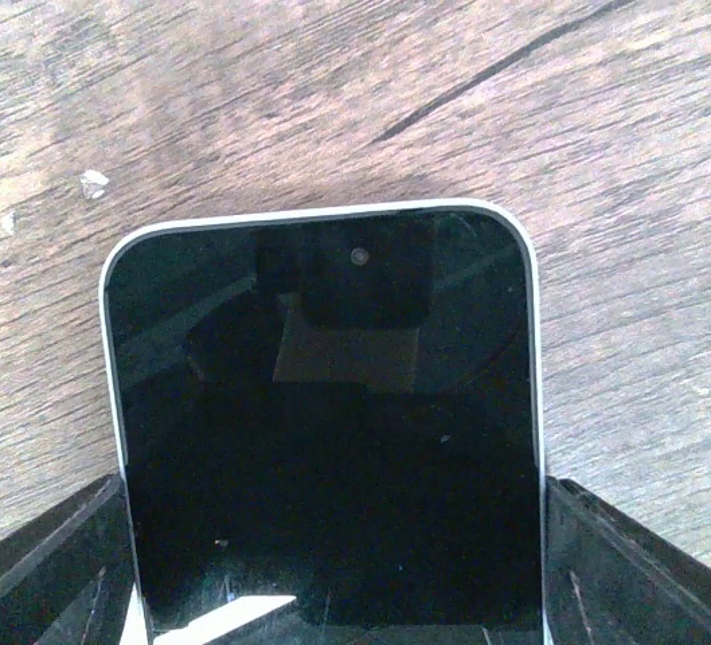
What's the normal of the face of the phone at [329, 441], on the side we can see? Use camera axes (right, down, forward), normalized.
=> (0.02, 0.06, -1.00)
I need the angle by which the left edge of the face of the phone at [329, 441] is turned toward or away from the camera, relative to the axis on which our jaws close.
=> 1 degree away
